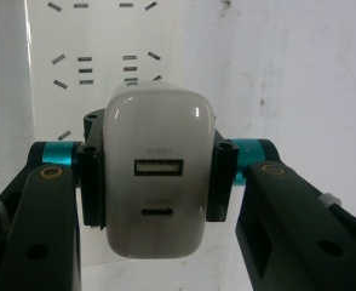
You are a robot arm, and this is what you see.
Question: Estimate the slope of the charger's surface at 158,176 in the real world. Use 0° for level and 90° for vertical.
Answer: 16°.

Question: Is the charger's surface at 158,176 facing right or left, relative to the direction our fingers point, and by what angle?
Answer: 2° left.

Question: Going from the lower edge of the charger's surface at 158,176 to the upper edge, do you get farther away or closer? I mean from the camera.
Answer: Closer.

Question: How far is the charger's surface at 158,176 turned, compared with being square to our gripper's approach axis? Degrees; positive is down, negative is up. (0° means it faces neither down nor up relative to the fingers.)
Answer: -2

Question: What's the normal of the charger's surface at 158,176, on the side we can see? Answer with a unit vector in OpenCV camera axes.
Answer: x=0.17, y=0.28, z=-0.95

